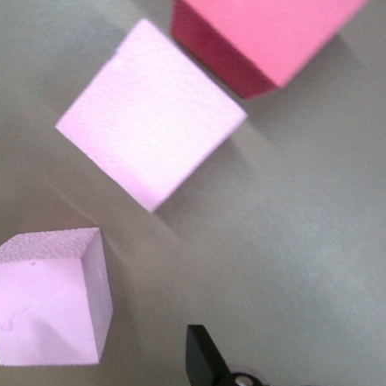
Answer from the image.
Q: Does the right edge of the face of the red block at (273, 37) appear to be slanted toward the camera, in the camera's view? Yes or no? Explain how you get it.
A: Normal (right, down, forward): (0.10, 0.19, -0.98)
Result: no
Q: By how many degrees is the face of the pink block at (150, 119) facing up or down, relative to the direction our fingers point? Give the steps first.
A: Normal (right, down, forward): (0.10, 0.18, -0.98)
Fingers: (-0.24, -0.03, 0.97)
Result: 9 degrees down
